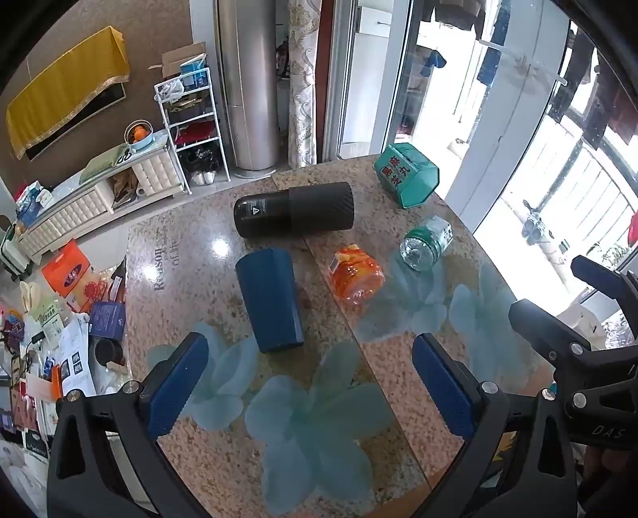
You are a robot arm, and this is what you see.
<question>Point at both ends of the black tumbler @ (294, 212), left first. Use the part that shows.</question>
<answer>(234, 220) and (354, 205)</answer>
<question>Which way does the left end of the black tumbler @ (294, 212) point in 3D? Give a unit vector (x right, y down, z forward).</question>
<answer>[-0.99, 0.13, -0.07]</answer>
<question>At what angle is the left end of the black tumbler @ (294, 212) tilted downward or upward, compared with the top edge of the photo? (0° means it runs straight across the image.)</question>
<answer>Down by 7 deg</answer>
